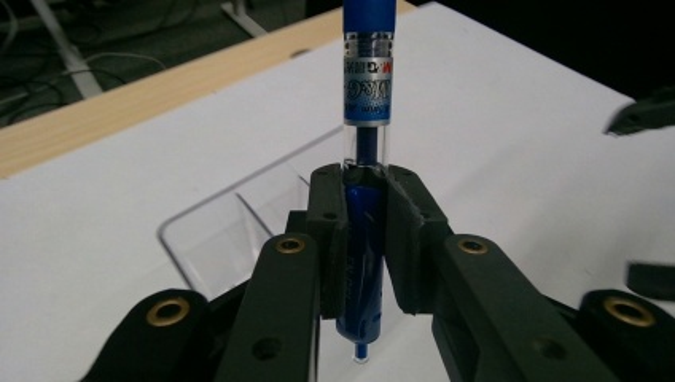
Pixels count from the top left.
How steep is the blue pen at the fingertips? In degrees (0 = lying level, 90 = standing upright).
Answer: 46 deg
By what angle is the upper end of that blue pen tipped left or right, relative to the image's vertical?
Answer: 1 deg right
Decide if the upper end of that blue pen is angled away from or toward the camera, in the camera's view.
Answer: toward
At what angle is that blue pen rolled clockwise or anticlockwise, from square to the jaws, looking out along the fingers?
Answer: 1 deg clockwise
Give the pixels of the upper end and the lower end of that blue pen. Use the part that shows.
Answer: (370, 0) and (362, 362)
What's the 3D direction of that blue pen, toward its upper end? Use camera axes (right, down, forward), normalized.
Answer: x=0.01, y=-0.99, z=-0.17
